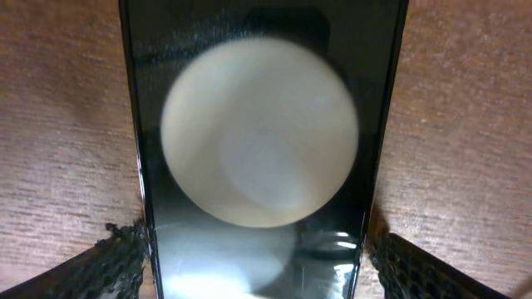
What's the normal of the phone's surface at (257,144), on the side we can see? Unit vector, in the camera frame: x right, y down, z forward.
[-0.01, 0.31, -0.95]
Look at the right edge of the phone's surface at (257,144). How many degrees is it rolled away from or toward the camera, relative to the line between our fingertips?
0°
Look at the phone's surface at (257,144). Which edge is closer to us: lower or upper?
Upper
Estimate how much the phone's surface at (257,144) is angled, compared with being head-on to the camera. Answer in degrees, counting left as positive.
2
